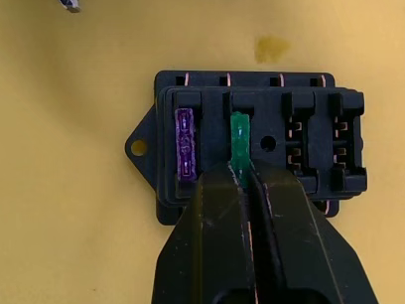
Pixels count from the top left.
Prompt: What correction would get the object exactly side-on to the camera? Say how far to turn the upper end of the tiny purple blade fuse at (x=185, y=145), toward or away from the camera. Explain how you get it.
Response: Ends: upper (x=184, y=108); lower (x=187, y=181)
Axis, lower to upper (right, down, forward): x=-0.04, y=-1.00, z=0.00
Result: turn it toward the camera by 1°

